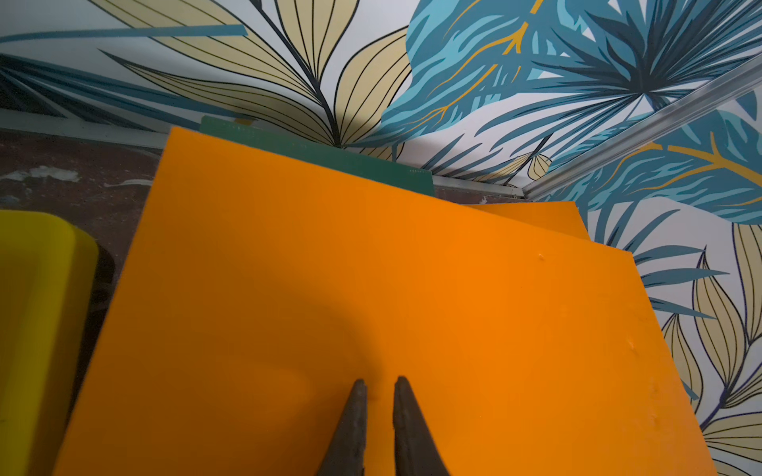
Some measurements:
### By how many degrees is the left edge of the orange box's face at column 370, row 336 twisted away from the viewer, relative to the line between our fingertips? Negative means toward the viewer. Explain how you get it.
Normal (right, down, forward): [0.44, -0.36, -0.82]
Line between the fingertips: [1.00, 0.00, 0.00]
Result: -26

